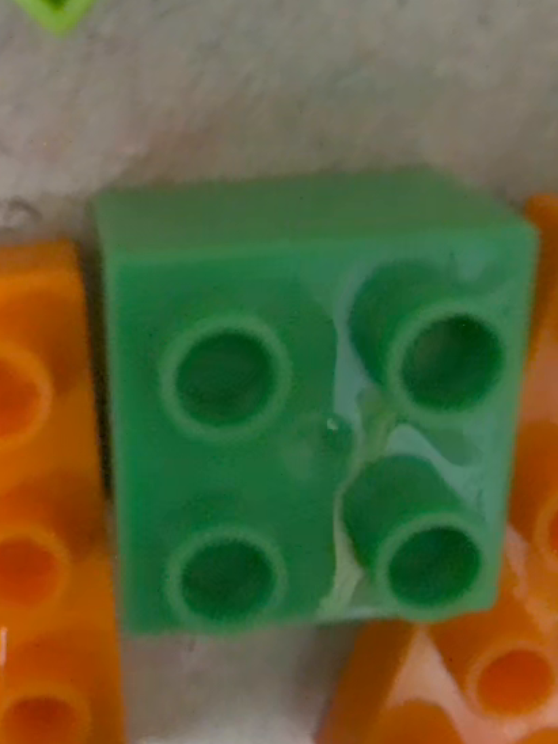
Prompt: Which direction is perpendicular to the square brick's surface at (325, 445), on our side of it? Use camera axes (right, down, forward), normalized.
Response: x=0.21, y=0.36, z=-0.91

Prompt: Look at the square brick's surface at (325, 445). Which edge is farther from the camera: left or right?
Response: Right.

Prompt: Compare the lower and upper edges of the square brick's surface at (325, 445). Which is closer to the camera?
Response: Upper.

